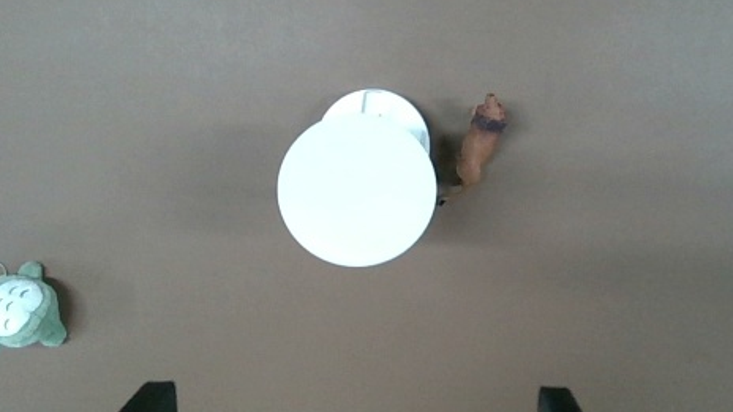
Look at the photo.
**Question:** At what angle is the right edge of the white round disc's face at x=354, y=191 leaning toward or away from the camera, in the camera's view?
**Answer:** Toward by 1 deg.

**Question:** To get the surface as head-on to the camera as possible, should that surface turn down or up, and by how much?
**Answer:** Turn it down by 6 deg.

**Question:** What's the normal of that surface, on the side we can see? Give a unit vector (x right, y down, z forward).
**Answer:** x=0.00, y=-0.08, z=-1.00

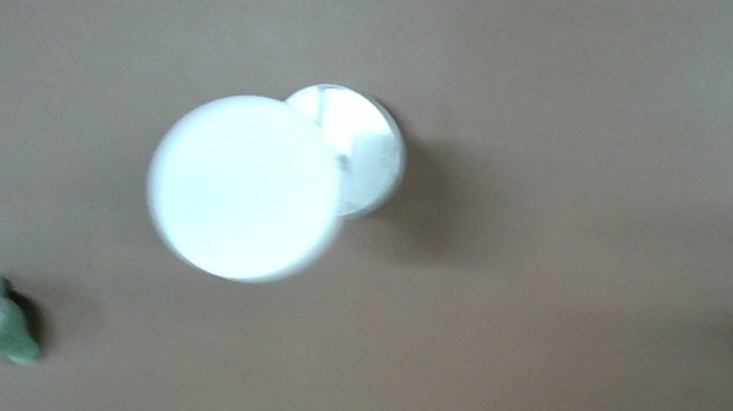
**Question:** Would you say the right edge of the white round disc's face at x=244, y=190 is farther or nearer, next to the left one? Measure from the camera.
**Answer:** Nearer.

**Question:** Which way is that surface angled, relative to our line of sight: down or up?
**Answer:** Up.

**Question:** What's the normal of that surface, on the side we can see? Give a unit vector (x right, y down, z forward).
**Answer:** x=-0.18, y=-0.14, z=-0.97

